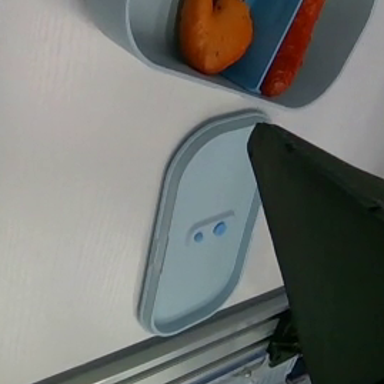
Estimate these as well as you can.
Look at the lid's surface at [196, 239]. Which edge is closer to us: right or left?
Left.
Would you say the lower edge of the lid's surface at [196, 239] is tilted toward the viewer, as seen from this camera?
No.
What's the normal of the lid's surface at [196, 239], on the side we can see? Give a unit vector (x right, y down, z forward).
(0.65, 0.54, -0.54)
